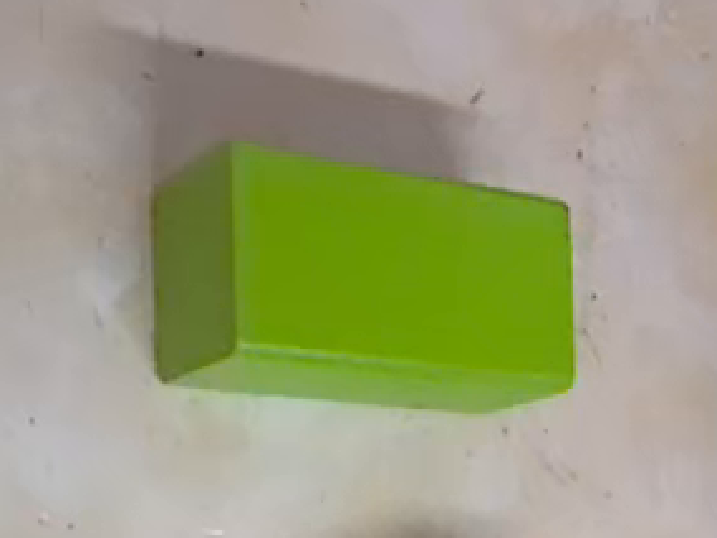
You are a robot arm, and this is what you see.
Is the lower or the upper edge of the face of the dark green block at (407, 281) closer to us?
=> lower
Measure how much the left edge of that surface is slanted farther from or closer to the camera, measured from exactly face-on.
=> 31 deg closer
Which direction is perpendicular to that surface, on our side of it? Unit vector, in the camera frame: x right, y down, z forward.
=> [0.48, -0.23, -0.85]
